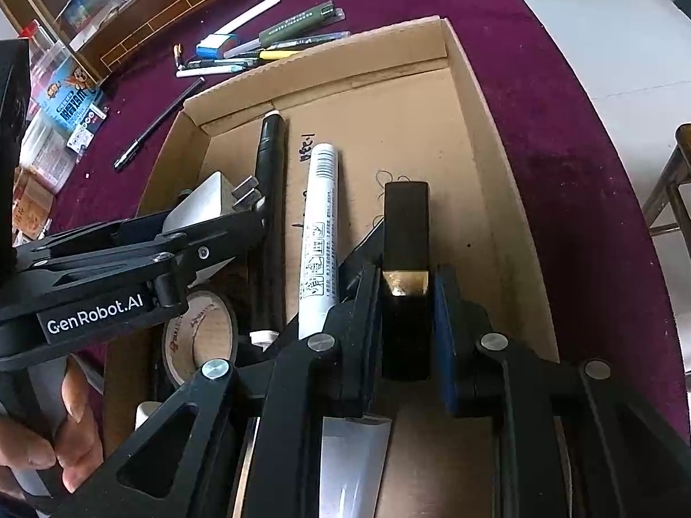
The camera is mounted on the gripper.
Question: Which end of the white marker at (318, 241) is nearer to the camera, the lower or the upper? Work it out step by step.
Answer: Ends: upper (324, 143); lower (318, 339)
Axis, lower to upper (right, down, forward): x=-0.03, y=-0.81, z=0.59
Result: the lower end

